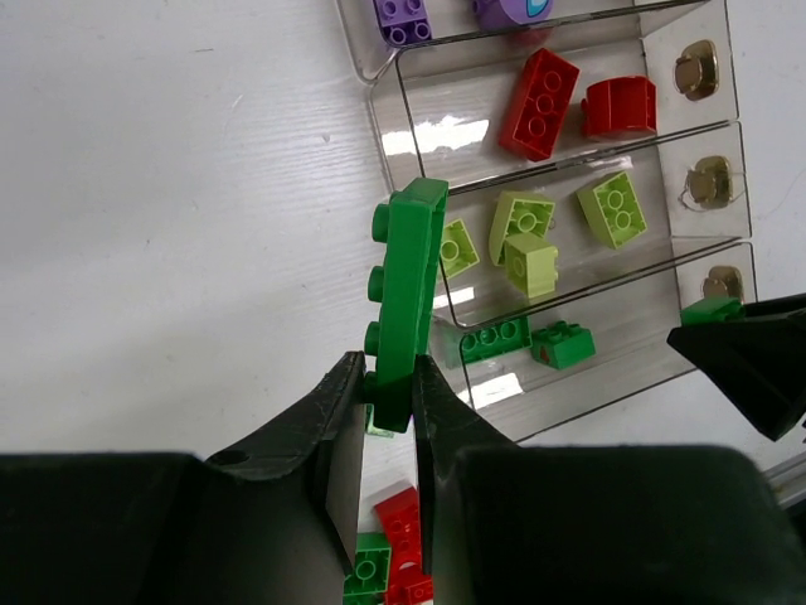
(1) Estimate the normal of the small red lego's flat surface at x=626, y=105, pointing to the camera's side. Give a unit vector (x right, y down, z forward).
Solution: x=-0.16, y=0.19, z=-0.97
